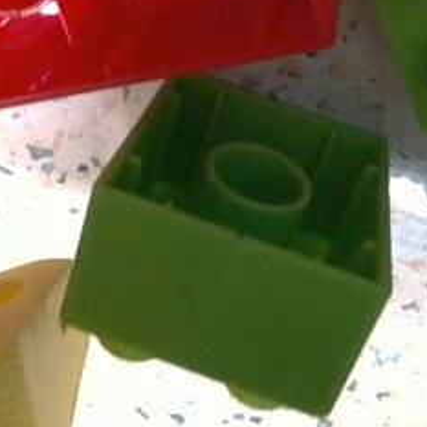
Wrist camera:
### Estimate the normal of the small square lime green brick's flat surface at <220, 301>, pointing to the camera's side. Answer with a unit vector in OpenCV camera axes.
[-0.18, 0.48, -0.86]

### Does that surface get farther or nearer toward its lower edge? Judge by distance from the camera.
farther

